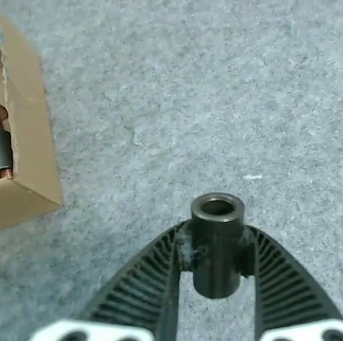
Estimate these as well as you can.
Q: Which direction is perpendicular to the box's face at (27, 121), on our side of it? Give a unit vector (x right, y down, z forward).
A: x=0.94, y=-0.33, z=-0.07
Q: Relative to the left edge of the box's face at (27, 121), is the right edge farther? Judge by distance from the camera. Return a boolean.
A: True
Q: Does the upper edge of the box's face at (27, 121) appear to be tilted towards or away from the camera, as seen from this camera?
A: Away
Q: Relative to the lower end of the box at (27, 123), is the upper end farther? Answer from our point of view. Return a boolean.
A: True
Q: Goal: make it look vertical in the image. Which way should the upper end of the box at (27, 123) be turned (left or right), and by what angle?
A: Turn it right by 6 degrees
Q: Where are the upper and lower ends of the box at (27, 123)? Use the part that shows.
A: (16, 15) and (39, 223)
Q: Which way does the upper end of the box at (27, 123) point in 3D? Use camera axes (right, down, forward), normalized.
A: x=-0.24, y=-0.89, z=0.38
